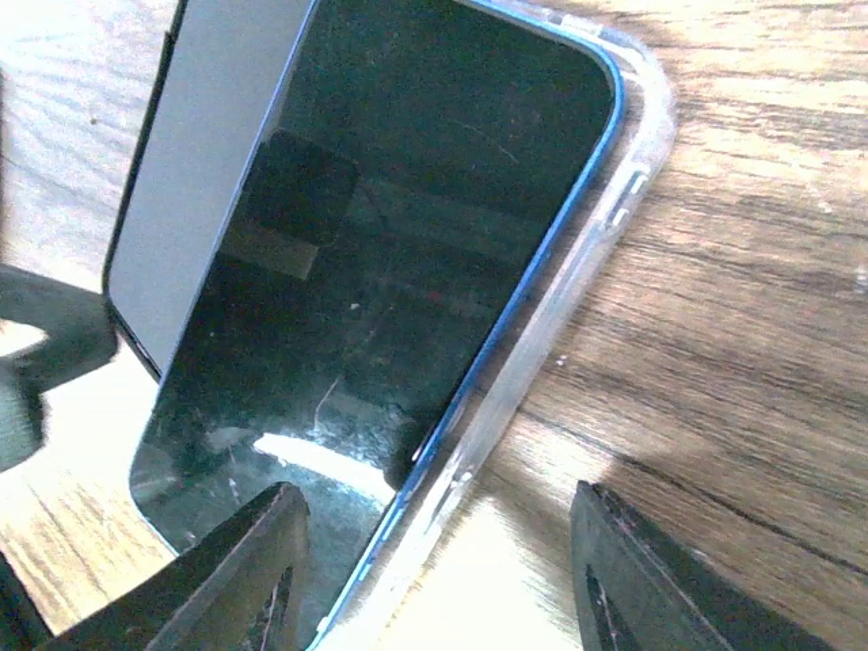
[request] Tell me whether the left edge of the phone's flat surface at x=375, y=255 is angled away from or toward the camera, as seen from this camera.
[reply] away
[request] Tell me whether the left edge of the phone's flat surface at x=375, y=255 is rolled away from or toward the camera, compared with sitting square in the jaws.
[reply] away
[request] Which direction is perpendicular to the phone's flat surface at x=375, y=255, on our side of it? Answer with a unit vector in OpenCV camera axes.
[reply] [-0.47, 0.02, -0.88]
